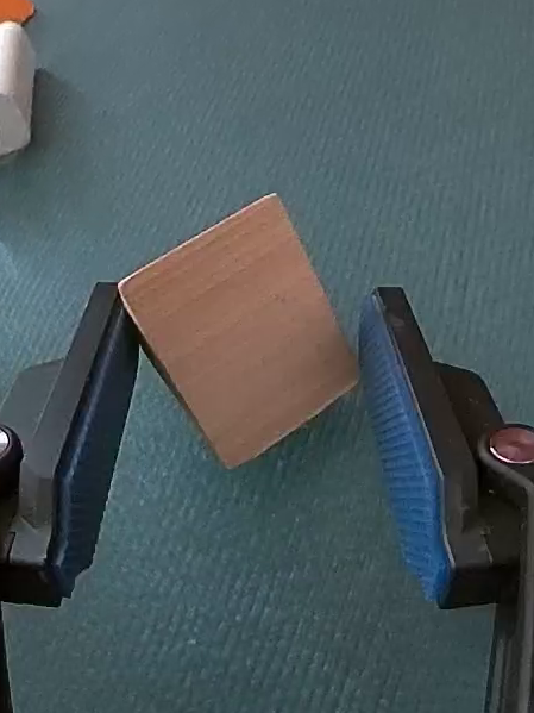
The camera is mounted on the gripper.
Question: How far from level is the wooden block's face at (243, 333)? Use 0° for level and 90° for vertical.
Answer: 49°

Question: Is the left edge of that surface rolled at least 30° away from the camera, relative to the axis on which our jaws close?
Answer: no

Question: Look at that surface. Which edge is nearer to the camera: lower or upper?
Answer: upper

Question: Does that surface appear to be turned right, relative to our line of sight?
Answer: yes

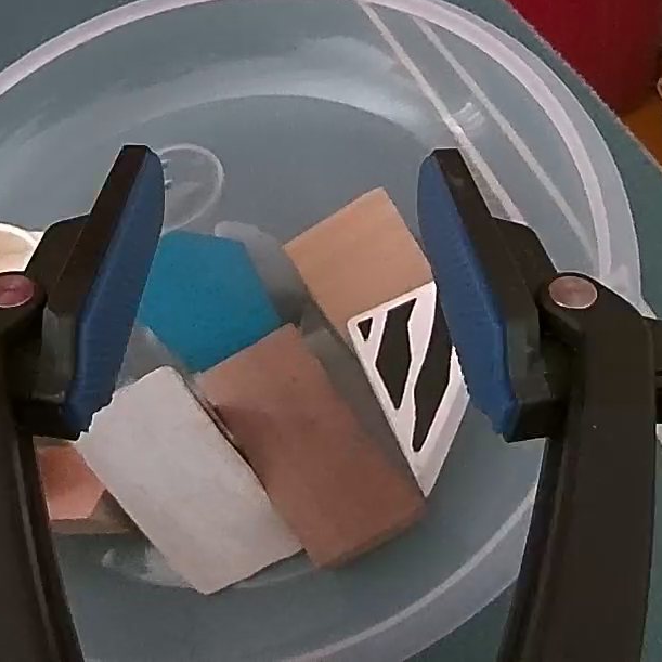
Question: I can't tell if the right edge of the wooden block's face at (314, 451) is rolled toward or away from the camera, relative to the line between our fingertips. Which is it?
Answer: toward

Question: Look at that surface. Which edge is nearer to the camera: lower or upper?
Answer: lower

